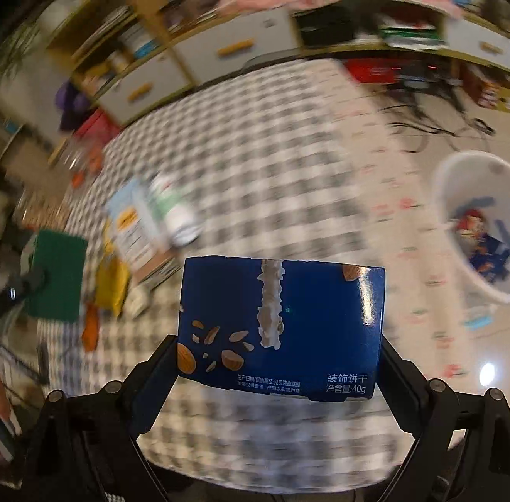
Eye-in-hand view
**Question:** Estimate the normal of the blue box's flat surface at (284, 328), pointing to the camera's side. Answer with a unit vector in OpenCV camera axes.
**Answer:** (-0.22, -0.26, -0.94)

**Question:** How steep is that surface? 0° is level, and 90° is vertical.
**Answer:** 10 degrees

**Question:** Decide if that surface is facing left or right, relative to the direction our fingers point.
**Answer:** left

